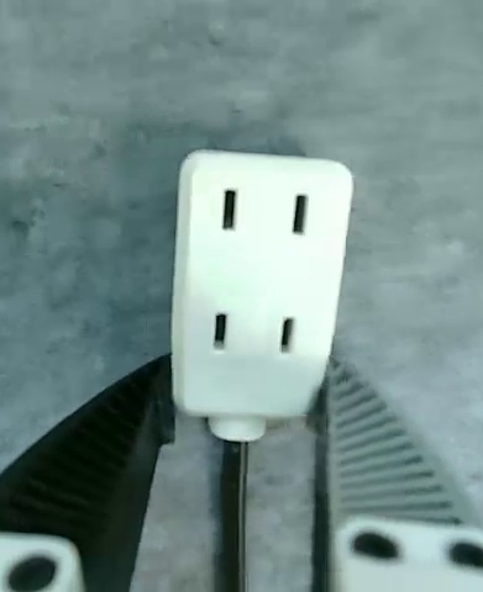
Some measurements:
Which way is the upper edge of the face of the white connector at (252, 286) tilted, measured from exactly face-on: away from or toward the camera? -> toward the camera
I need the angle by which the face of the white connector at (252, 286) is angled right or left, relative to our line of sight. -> 6 degrees right
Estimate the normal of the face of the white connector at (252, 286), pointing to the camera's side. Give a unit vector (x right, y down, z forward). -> x=0.08, y=0.37, z=-0.93
